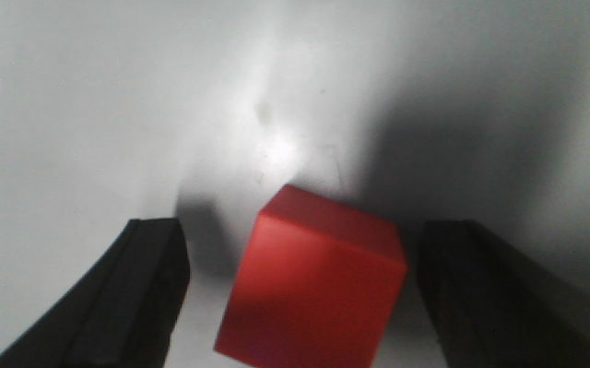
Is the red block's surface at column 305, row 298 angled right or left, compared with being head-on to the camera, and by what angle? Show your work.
Normal (right, down, forward): [-0.18, 0.16, -0.97]
Result: 10° left.
